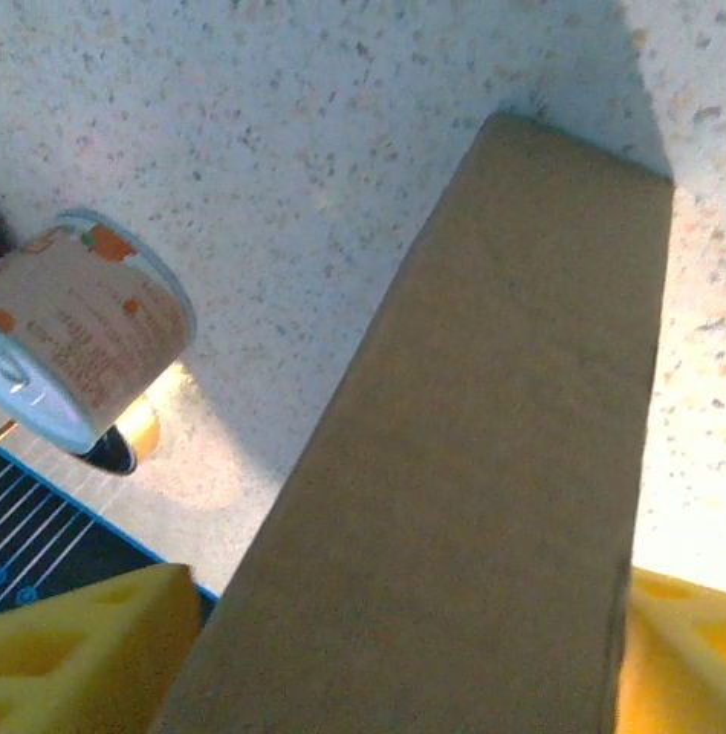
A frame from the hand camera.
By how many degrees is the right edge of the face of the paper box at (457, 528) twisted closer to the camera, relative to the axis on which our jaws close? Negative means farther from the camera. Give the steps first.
Normal (right, down, forward): x=0.18, y=-0.57, z=-0.80
Line between the fingertips: x=1.00, y=-0.01, z=-0.04
Result: -12
